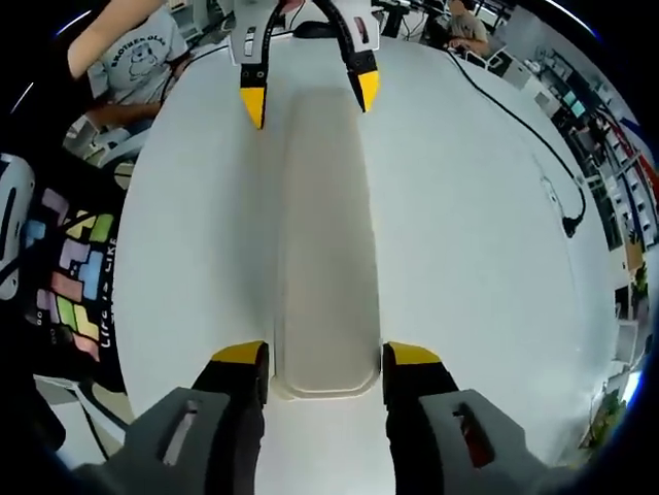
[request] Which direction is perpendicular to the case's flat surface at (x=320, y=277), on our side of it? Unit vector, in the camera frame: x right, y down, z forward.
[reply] [0.06, -0.39, -0.92]
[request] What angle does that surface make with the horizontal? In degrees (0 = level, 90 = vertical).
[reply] 6°
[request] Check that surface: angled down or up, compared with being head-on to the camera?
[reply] up
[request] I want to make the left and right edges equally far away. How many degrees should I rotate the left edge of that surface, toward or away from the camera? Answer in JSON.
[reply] {"turn": "away", "degrees": 1}
